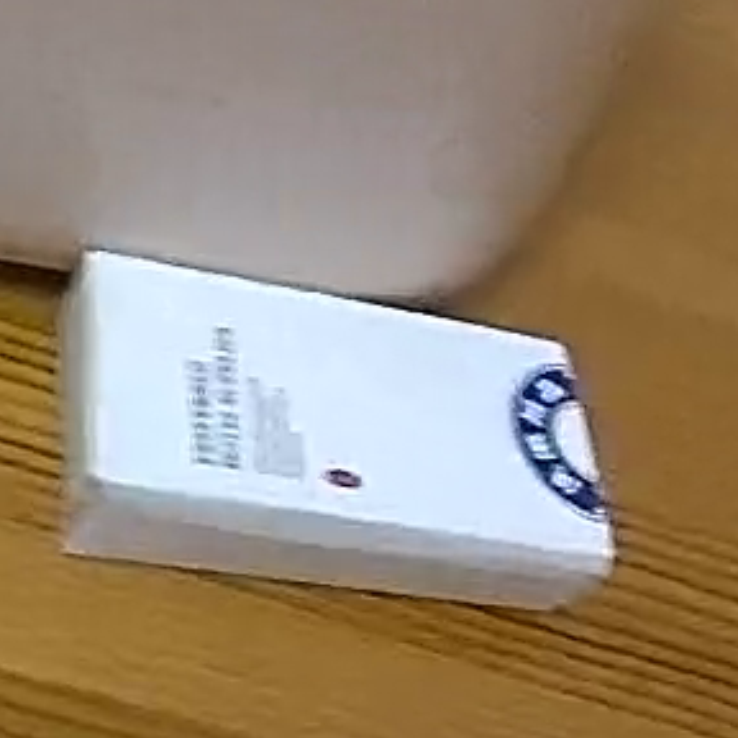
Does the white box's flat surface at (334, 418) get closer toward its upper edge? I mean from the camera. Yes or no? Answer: No.
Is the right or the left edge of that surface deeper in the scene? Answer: Right.
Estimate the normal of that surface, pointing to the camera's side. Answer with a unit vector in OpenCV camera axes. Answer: [0.37, -0.61, -0.70]
